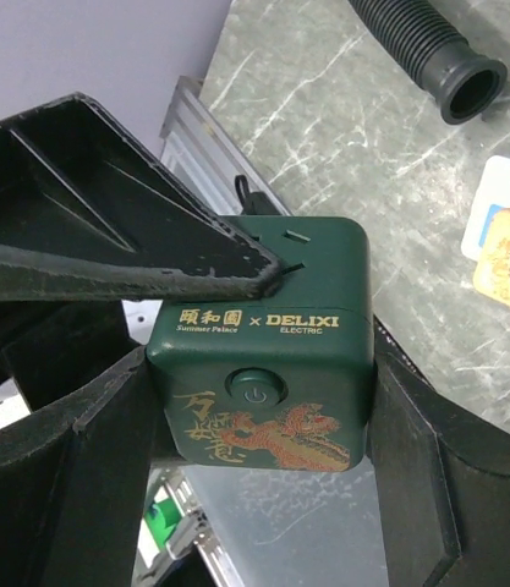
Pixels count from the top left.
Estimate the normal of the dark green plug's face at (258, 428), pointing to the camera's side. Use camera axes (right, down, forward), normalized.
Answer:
(-0.12, 0.65, -0.75)
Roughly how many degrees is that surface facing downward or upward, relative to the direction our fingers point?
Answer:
upward by 9 degrees
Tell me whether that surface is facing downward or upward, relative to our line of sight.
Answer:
downward
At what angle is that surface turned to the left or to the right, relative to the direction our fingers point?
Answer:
to the left by 4 degrees
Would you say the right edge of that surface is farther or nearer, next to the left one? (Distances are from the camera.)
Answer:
nearer
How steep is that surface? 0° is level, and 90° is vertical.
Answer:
49 degrees
